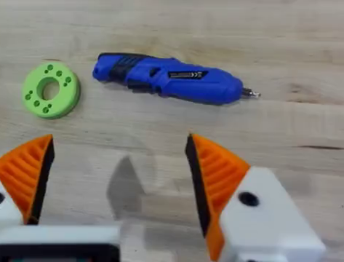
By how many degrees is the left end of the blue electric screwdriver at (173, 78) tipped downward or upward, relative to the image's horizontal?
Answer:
upward by 11 deg
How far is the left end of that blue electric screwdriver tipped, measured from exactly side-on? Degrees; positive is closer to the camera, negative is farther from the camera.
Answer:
-7
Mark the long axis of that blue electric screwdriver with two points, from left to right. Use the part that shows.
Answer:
(94, 63) and (260, 95)
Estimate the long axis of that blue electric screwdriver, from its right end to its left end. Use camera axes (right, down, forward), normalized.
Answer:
[-0.97, -0.24, 0.07]
